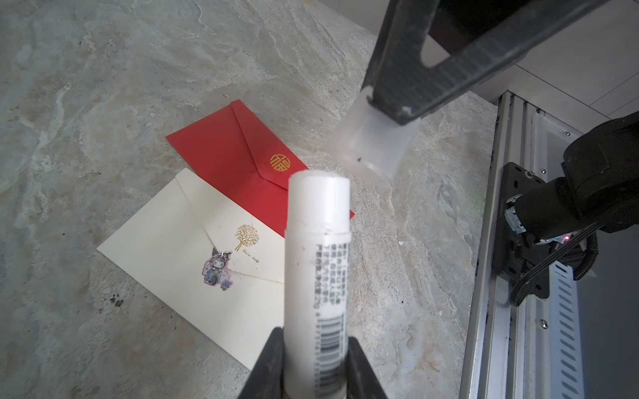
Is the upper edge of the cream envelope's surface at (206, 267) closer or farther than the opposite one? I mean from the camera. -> farther
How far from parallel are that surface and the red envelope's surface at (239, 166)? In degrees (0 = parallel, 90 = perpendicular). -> 2 deg
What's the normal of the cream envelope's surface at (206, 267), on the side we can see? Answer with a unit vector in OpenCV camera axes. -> (0.24, -0.44, -0.86)
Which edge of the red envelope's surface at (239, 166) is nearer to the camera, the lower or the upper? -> the lower edge
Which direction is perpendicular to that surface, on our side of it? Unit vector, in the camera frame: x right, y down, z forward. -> (0.23, -0.47, -0.85)
